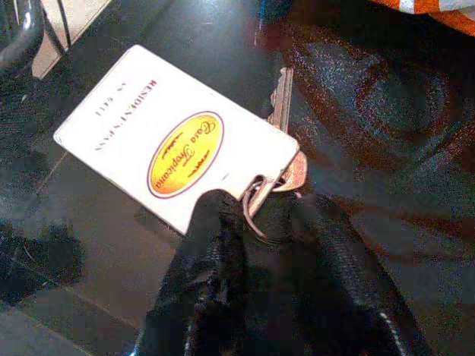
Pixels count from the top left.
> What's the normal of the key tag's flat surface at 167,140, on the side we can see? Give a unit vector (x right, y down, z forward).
(-0.08, -0.37, -0.93)
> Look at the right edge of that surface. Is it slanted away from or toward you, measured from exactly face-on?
Toward
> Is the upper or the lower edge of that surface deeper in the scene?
Upper
